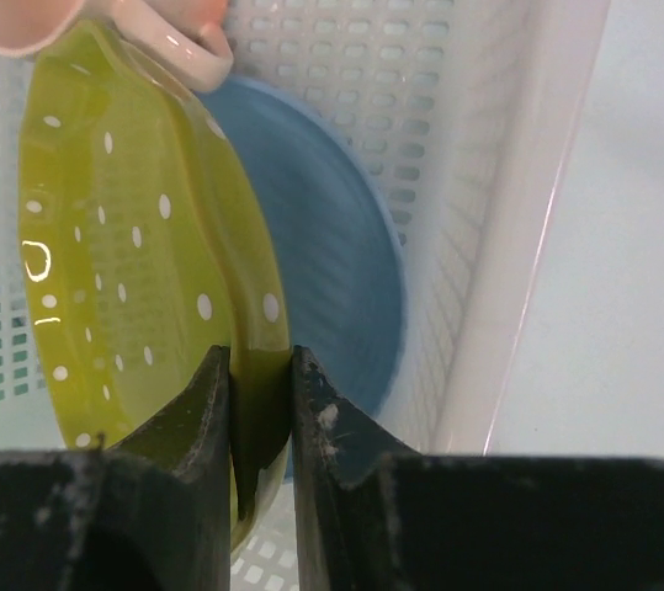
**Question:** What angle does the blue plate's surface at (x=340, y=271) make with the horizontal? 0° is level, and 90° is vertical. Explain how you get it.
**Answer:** Normal (right, down, forward): [-0.39, 0.18, -0.90]
Up: [-0.33, 0.21, -0.92]
Result: 4 degrees

